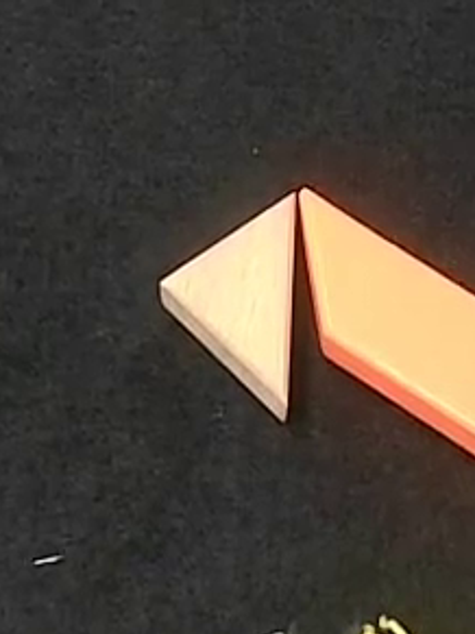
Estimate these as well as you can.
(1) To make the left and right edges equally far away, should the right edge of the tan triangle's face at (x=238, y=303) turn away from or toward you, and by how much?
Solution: Turn it 4 degrees away from me.
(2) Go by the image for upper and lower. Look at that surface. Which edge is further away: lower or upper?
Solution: The upper edge.
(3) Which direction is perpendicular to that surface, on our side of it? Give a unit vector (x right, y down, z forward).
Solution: [-0.06, -0.54, -0.84]
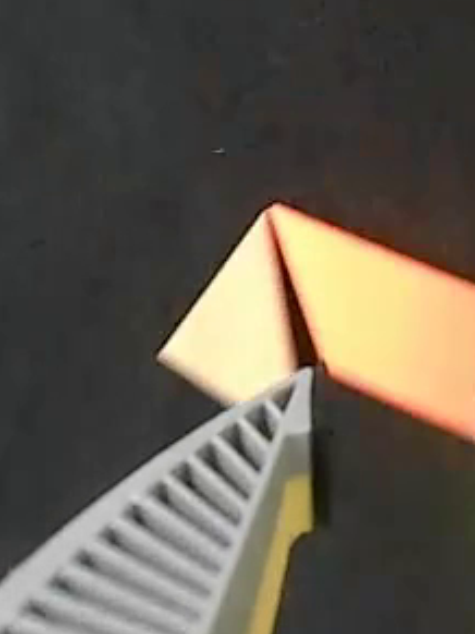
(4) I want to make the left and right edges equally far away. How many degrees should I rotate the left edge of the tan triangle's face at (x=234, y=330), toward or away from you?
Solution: Turn it 16 degrees toward me.
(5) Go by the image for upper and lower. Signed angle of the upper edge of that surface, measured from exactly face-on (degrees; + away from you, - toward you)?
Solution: 7
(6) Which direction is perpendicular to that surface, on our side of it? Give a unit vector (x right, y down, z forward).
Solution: [-0.27, -0.14, -0.95]
